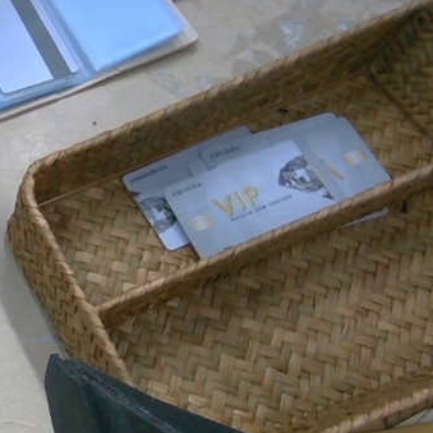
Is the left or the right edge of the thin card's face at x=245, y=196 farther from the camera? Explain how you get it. Normal (right, down, forward): [0.38, -0.36, -0.85]
Result: The right edge.
